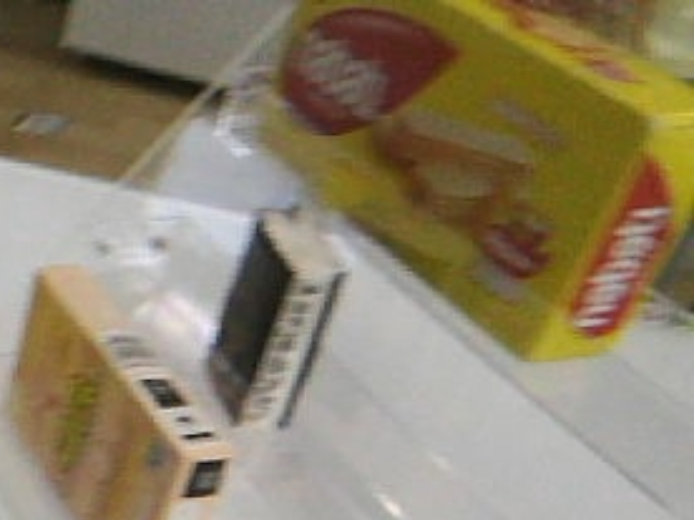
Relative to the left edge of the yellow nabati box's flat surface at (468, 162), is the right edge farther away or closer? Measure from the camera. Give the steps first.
Normal (right, down, forward): x=-0.78, y=0.02, z=-0.63
Result: closer
